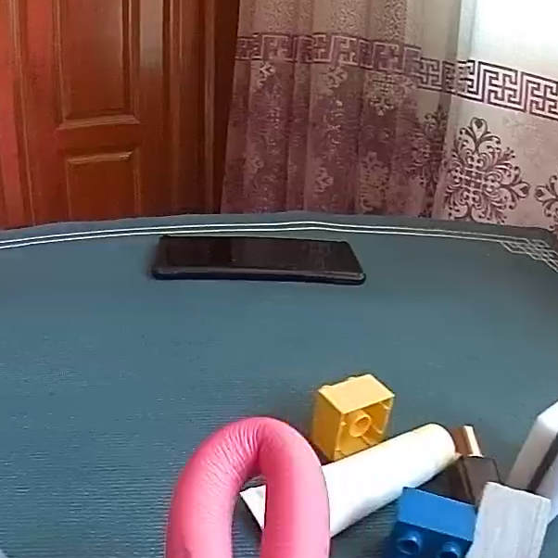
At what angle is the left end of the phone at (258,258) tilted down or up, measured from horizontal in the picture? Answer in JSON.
{"direction": "up", "degrees": 3}
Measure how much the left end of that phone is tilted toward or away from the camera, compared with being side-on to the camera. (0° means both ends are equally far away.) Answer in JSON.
{"direction": "toward", "degrees": 3}
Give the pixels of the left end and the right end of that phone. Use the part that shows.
(151,255) and (365,265)
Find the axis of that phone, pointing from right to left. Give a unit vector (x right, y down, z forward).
(-1.00, -0.05, -0.08)
